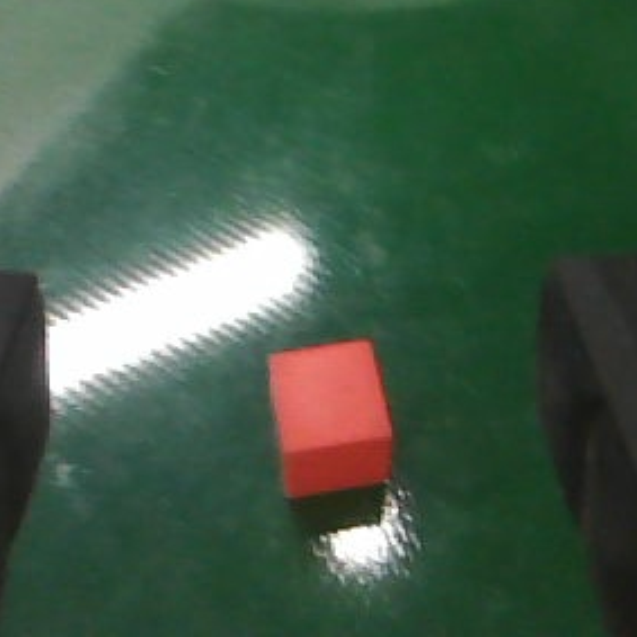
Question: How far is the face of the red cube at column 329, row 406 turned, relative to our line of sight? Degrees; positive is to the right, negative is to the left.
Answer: 0

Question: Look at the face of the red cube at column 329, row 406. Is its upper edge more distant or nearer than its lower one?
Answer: More distant

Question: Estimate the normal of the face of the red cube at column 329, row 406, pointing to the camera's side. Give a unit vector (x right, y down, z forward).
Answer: [-0.01, -0.54, -0.84]

